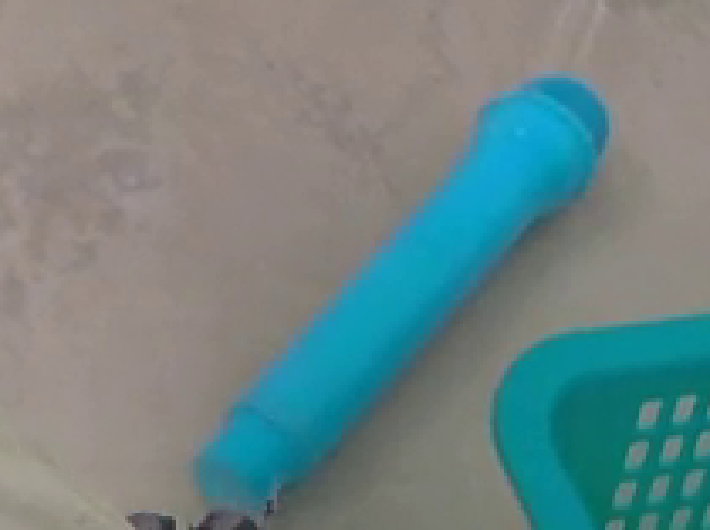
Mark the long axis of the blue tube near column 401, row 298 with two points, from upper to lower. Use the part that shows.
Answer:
column 595, row 91 and column 210, row 503
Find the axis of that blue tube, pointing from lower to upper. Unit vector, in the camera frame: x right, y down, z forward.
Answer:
[0.55, -0.55, 0.63]
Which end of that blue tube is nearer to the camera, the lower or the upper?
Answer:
Lower
